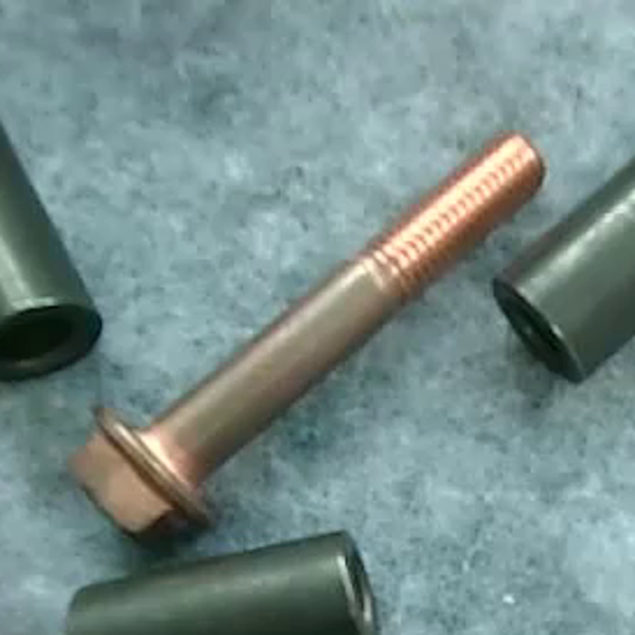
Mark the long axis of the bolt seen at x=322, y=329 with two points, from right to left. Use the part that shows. x=535, y=148 and x=105, y=513
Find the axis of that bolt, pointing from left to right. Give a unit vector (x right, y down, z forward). [0.75, -0.64, 0.17]
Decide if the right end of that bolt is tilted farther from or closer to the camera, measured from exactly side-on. farther
